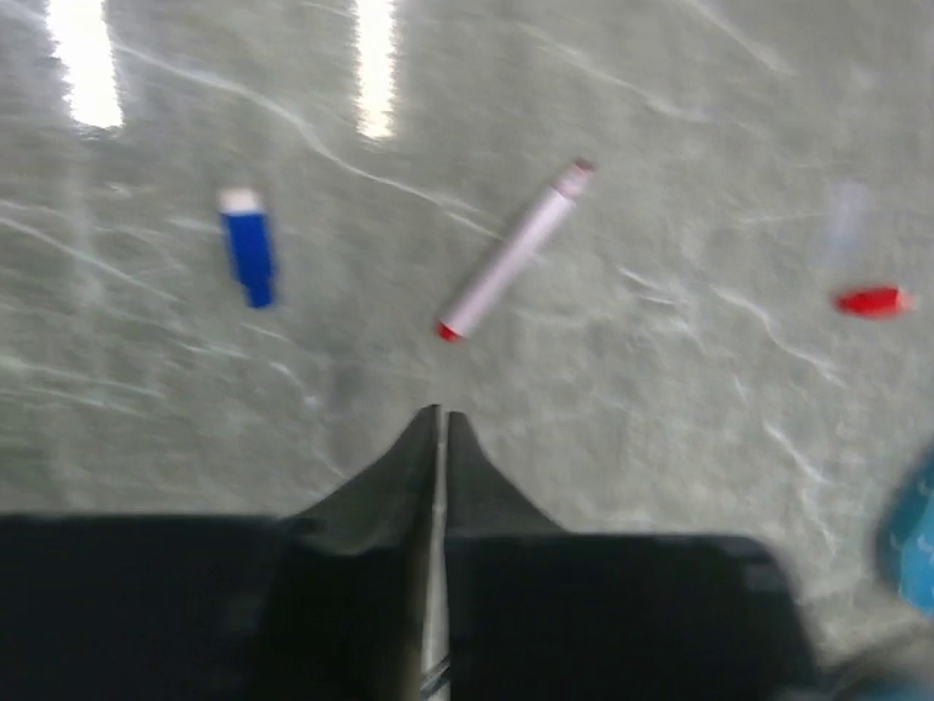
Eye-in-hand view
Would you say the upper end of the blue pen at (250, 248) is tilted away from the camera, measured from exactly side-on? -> no
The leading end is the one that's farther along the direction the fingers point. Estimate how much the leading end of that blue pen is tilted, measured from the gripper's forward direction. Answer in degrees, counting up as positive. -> 70
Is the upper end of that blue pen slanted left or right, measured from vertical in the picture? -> left
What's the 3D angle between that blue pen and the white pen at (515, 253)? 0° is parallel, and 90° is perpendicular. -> 46°
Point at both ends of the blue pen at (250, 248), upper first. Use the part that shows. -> (237, 188) and (263, 306)
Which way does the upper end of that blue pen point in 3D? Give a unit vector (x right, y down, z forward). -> x=-0.03, y=-0.87, z=-0.50
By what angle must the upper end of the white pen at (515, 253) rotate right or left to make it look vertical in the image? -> turn it left by 39°
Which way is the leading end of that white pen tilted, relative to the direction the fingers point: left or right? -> right
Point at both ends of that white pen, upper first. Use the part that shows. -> (589, 162) and (445, 339)
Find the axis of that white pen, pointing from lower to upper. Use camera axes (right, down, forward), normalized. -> x=0.63, y=-0.77, z=-0.10
